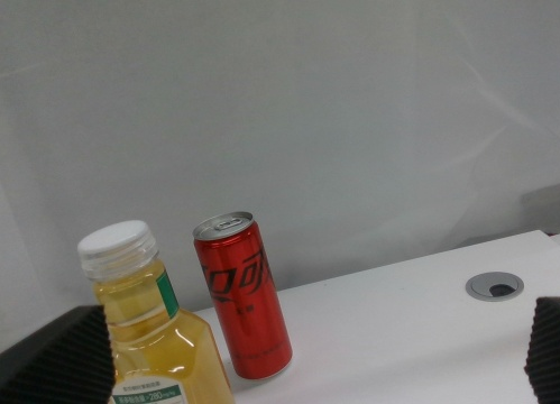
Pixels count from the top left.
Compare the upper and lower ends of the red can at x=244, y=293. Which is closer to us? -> upper
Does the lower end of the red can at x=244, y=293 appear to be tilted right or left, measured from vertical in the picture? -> right
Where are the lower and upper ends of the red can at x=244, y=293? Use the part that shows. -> x=268, y=376 and x=221, y=215
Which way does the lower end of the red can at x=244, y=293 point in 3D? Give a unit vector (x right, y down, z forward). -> [0.23, 0.91, 0.33]
